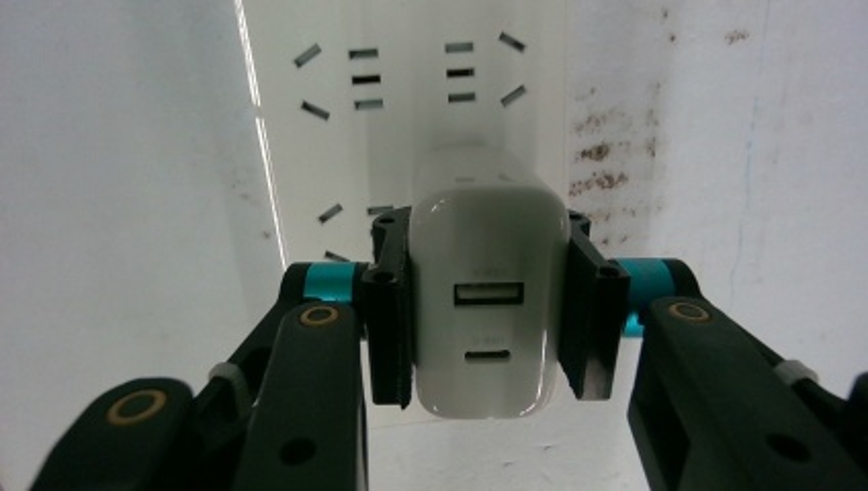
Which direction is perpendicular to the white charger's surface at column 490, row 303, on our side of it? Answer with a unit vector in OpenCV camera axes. (0.04, 0.31, -0.95)
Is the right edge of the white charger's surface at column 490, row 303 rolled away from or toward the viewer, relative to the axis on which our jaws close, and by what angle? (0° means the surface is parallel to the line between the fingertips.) away from the viewer by 2 deg
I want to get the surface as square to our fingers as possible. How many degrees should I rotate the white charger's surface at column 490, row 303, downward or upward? 0 deg
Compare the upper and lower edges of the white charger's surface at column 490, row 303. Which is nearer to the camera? the upper edge
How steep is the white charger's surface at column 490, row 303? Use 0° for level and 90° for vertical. 3 deg
